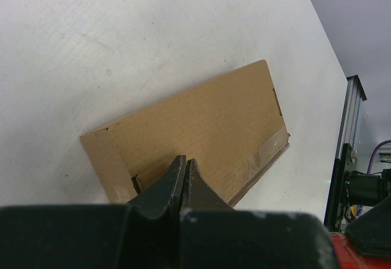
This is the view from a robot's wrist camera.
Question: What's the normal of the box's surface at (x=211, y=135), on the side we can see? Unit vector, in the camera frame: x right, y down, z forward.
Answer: x=0.68, y=-0.08, z=-0.73

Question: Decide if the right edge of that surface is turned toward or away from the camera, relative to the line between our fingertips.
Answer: Away.

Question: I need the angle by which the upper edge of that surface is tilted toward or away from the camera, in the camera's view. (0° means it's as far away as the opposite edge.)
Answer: 6° away.

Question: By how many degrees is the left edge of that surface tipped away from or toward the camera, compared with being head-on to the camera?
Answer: 46° toward.

